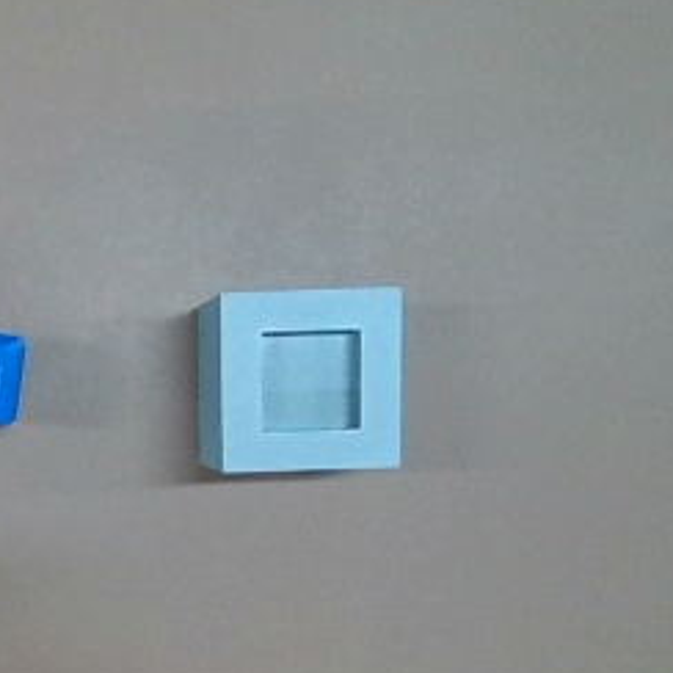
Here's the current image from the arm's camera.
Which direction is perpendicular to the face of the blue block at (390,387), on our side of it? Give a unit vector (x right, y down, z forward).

[0.26, -0.07, -0.96]

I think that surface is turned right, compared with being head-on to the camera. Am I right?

Yes.

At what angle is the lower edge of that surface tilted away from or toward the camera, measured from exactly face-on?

Toward by 1 degree.

